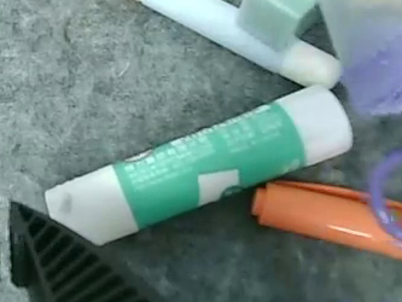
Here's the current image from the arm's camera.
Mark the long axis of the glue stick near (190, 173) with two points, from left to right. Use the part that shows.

(53, 225) and (345, 113)

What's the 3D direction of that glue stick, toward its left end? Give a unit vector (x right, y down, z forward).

x=-0.91, y=0.38, z=-0.15

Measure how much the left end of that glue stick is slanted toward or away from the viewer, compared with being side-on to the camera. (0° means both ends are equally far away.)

toward by 7°

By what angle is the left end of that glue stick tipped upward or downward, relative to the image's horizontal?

down by 21°

